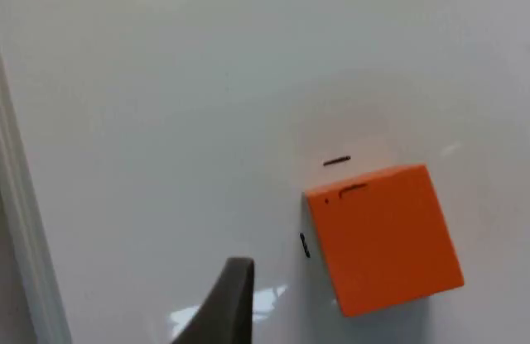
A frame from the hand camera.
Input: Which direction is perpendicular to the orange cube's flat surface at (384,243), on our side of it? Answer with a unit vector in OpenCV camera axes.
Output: (-0.07, -0.09, -0.99)
